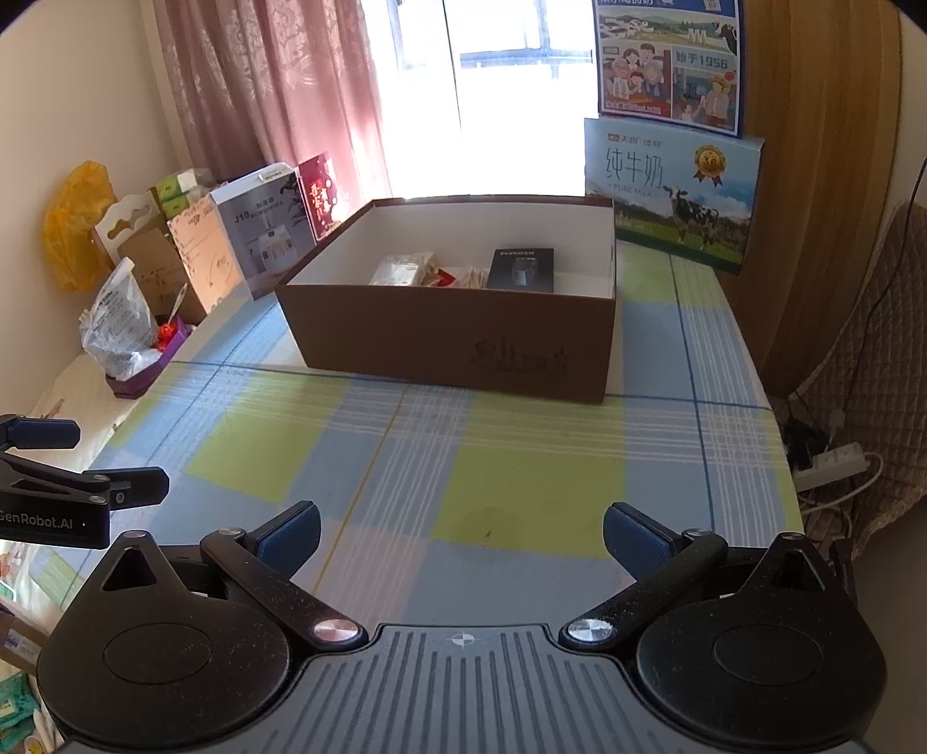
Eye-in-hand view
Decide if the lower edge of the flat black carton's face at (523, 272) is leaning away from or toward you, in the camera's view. toward
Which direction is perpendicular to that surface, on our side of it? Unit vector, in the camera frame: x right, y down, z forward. x=-0.14, y=-0.73, z=-0.67
